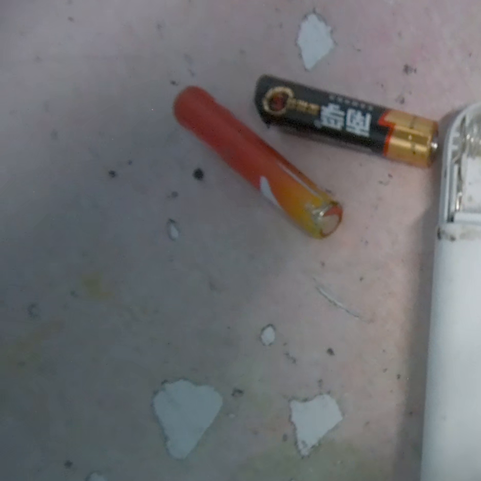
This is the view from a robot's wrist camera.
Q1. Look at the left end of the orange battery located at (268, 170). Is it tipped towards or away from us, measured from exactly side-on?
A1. Away

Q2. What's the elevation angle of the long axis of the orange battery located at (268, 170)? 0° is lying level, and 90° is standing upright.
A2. 1 degree

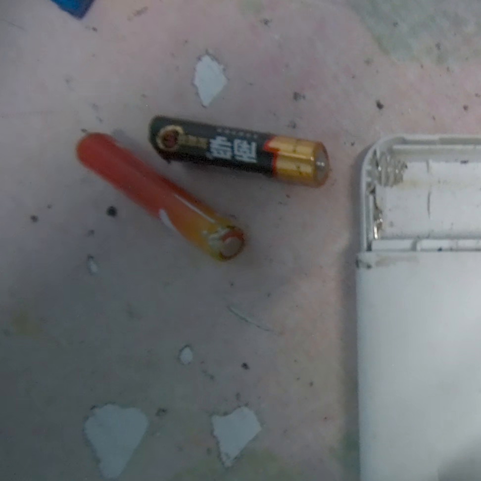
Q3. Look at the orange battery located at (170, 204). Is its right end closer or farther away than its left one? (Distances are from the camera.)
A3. Closer

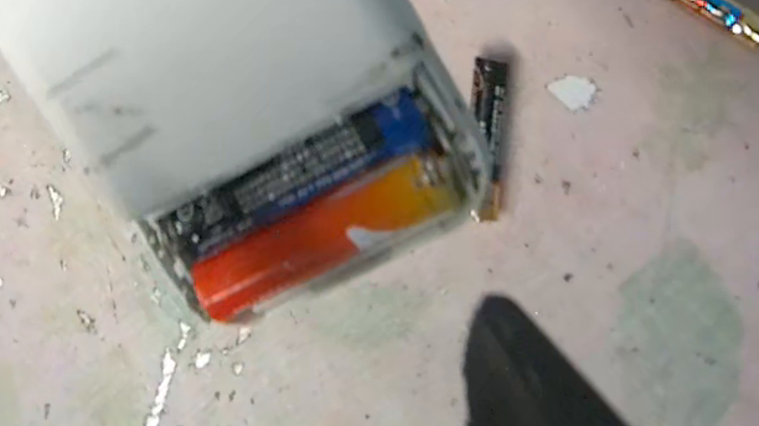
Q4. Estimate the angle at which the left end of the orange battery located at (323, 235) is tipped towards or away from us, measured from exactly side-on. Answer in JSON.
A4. {"direction": "away", "degrees": 5}

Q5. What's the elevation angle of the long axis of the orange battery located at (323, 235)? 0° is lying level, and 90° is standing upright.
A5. 7 degrees

